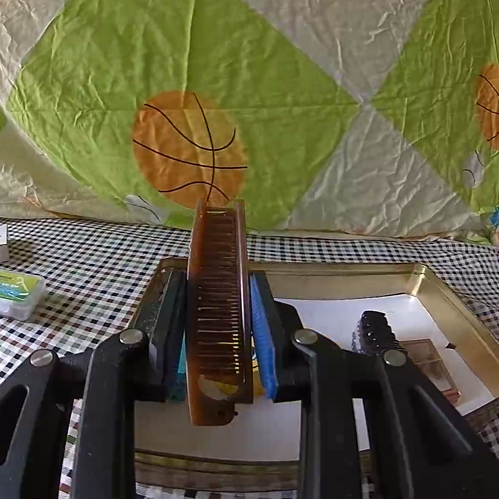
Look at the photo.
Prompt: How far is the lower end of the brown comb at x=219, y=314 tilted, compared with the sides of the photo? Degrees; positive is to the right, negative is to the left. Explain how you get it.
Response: Ends: lower x=219, y=425; upper x=218, y=201
Result: 0

